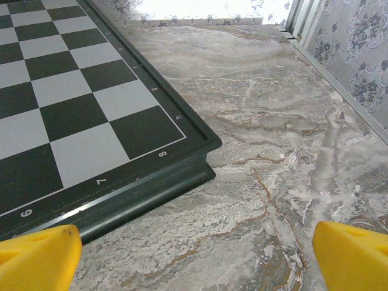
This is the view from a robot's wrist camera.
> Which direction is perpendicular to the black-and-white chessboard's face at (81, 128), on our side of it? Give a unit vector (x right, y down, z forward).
[0.04, -0.66, -0.75]
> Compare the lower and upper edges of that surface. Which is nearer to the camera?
The lower edge.
